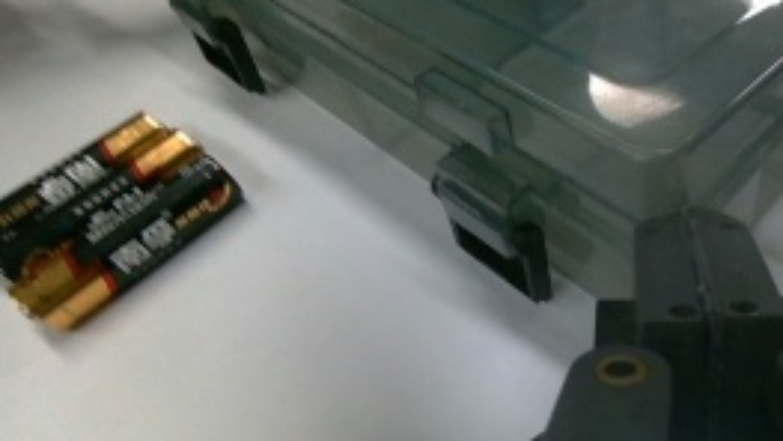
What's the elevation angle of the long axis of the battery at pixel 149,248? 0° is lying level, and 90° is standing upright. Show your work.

Ends: right 235,181; left 49,325
Axis, left to right (right, down, forward): x=0.70, y=-0.68, z=0.19
Up: x=-0.32, y=-0.61, z=-0.72
Result: 3°.

